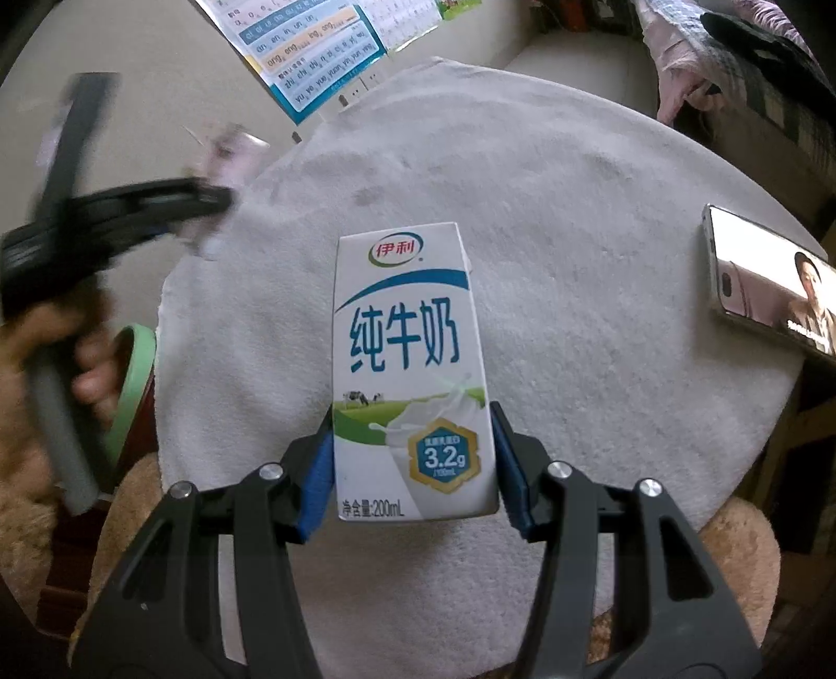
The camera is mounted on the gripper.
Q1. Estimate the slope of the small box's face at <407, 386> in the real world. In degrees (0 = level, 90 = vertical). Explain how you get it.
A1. Normal (right, down, forward): (-0.12, -0.36, -0.93)
Up: (-0.37, -0.38, -0.85)
Result: 15°

